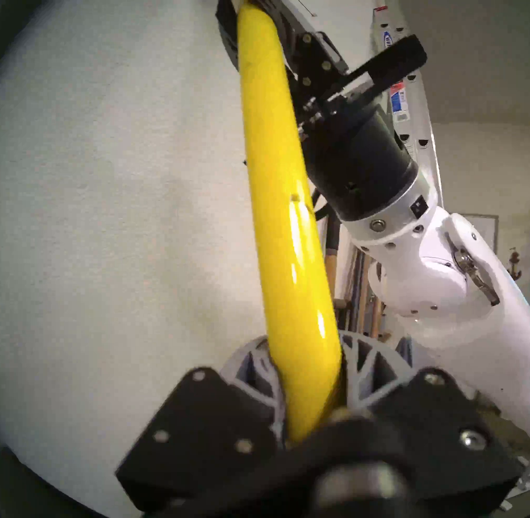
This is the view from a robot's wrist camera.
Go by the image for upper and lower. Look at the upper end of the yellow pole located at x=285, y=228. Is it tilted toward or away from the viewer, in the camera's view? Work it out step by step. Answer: Ends: upper x=253, y=1; lower x=321, y=436
Axis, lower to upper (right, down, forward): x=-0.14, y=-0.97, z=0.21
Result: away from the viewer
